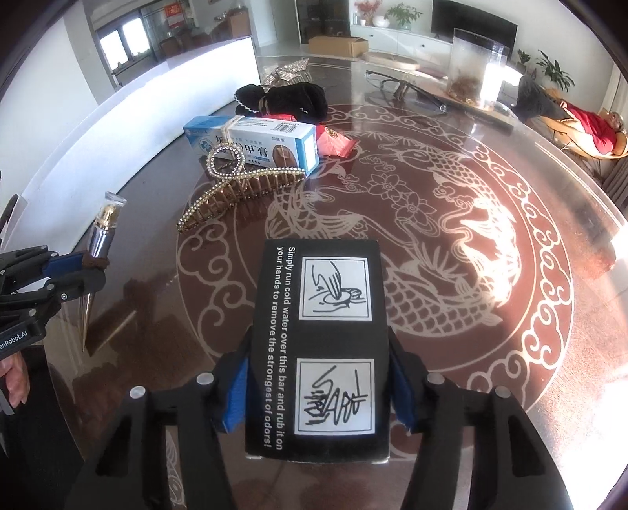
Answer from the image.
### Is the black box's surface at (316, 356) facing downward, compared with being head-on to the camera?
no

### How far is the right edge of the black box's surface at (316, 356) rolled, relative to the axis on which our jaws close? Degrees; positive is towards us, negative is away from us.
2

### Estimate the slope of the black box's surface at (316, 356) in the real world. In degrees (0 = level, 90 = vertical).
4 degrees

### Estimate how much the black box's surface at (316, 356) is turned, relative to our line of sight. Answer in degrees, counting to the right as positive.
-2

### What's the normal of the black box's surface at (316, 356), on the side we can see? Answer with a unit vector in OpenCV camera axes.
x=-0.04, y=-0.54, z=-0.84

